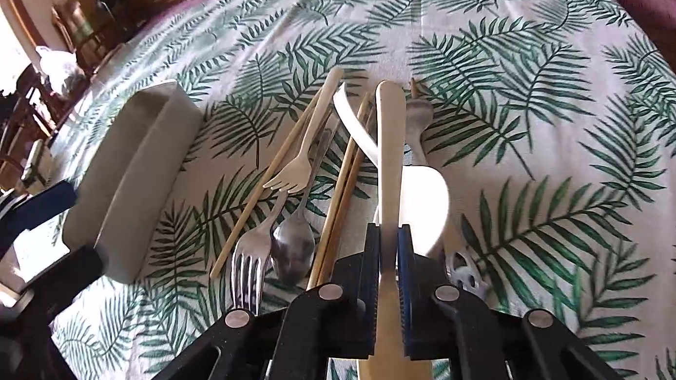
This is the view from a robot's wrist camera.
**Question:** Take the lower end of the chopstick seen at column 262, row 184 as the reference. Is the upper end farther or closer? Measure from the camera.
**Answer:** Farther

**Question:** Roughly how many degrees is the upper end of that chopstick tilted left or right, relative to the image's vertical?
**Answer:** 31 degrees right

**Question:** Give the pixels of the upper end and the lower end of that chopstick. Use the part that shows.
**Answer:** column 321, row 93 and column 211, row 279

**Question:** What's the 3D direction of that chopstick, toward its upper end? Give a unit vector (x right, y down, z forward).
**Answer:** (0.42, -0.84, 0.35)

